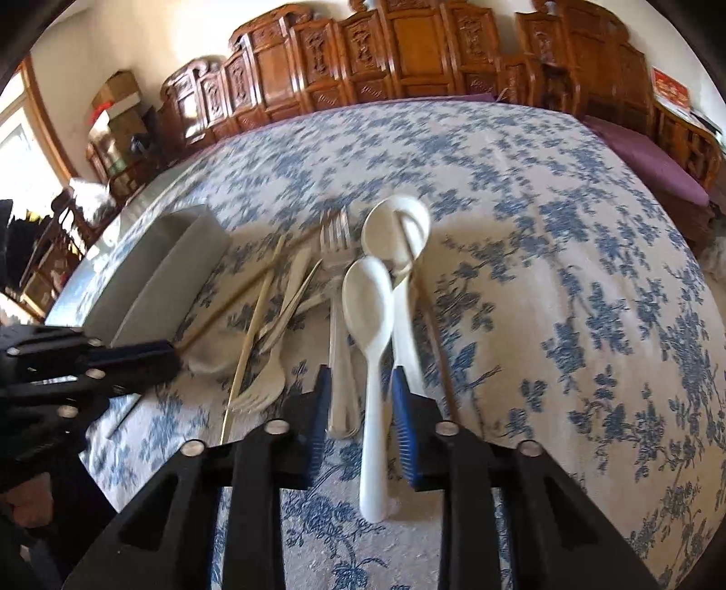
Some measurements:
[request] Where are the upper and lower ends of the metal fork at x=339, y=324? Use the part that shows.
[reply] x=336, y=210 and x=344, y=438
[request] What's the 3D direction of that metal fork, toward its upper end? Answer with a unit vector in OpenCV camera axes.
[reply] [-0.08, -0.76, 0.64]
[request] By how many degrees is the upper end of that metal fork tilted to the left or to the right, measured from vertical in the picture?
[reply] left by 2°
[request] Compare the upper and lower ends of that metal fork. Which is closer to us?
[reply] lower
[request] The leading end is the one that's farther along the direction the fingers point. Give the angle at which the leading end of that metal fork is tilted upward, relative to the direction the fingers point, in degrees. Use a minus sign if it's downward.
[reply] 37
